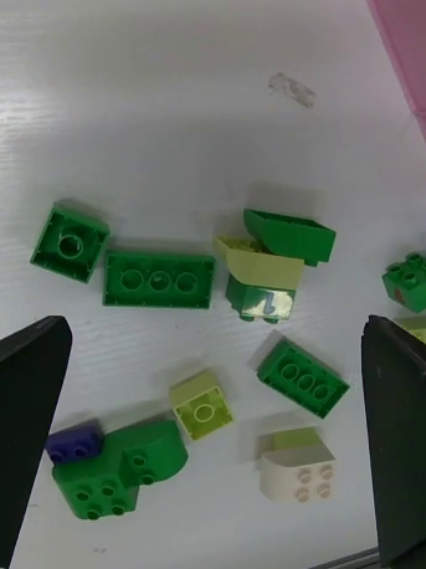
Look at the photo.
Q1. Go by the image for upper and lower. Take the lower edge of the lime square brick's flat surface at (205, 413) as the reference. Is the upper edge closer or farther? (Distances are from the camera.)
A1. closer

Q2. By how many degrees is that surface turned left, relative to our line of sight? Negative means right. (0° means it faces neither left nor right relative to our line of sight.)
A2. -12

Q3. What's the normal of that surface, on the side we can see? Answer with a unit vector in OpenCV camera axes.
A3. x=0.20, y=0.29, z=-0.94

